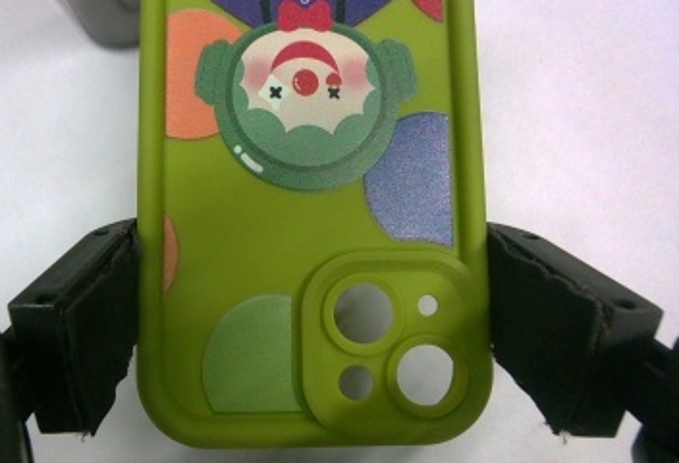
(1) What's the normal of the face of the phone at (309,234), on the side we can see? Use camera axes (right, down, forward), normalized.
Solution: (0.15, -0.09, -0.98)
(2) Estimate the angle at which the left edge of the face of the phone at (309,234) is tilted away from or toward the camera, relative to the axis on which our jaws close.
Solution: 1° away
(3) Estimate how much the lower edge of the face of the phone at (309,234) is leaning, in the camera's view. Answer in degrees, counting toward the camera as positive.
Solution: 5
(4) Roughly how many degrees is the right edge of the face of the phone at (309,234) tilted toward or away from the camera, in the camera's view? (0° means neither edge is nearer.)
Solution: 5° away
